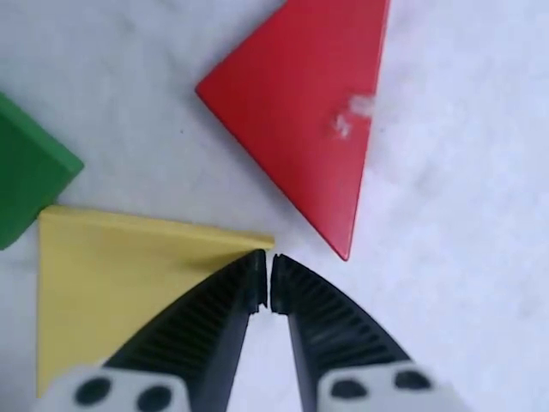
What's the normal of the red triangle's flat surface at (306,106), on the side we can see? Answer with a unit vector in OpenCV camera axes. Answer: (0.00, 0.29, -0.96)
